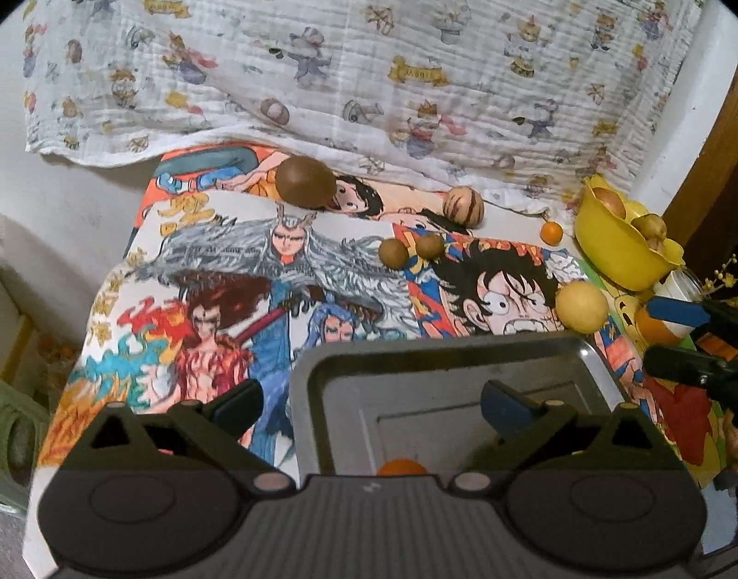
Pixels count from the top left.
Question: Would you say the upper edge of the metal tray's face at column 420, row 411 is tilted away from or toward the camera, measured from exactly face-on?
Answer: away from the camera

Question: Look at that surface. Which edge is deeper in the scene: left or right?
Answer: the right edge

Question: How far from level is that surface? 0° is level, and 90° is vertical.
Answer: 2 deg

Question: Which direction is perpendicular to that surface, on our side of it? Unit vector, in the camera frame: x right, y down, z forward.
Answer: (0.25, -0.68, -0.69)

